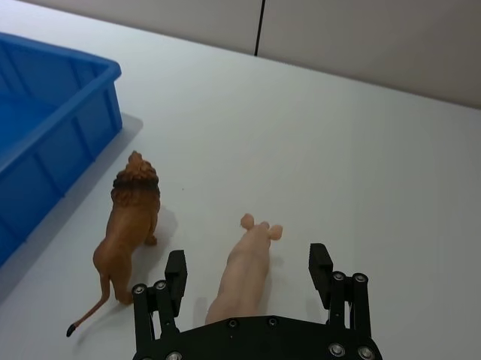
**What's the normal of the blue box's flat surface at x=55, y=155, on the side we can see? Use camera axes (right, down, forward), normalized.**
x=0.95, y=0.32, z=-0.02

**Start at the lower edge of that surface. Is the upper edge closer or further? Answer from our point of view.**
closer

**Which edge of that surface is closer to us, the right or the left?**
left

